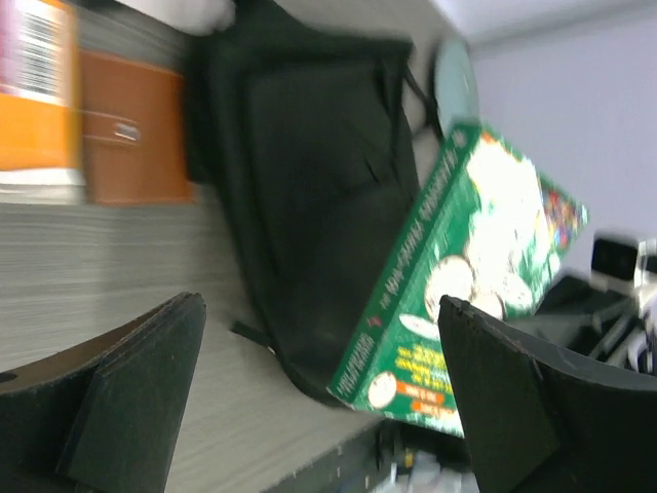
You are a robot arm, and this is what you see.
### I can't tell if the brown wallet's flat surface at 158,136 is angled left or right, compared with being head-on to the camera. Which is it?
Right.

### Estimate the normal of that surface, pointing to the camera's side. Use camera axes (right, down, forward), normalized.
(0.77, 0.05, -0.63)

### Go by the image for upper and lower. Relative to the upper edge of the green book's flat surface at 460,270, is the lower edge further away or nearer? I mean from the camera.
Further away.

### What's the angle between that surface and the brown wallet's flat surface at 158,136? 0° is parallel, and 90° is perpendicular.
27 degrees.

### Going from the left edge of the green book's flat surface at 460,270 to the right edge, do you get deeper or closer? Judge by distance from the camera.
Deeper.

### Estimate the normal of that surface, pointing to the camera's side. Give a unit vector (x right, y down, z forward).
(0.41, 0.18, -0.89)

